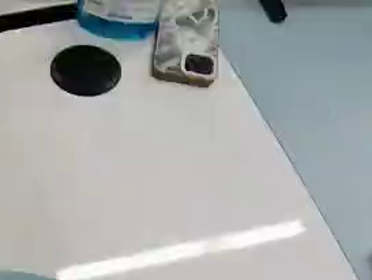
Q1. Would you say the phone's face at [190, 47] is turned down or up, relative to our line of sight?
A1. Up

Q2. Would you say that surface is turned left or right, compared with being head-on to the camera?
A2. Right

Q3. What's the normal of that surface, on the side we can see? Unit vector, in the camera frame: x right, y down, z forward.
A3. [0.39, -0.67, -0.63]

